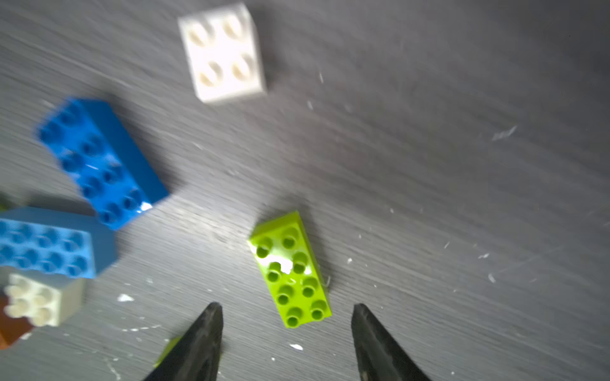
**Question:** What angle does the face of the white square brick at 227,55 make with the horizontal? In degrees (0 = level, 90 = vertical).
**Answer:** 3°.

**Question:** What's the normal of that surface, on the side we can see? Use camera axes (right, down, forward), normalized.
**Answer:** (0.02, 0.27, -0.96)

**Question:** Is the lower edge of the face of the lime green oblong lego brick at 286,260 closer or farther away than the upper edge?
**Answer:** Farther away.

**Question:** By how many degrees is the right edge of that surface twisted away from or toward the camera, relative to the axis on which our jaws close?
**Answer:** Toward by 1°.

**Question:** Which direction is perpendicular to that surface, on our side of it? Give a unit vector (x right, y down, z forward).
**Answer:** (0.00, 0.22, -0.98)

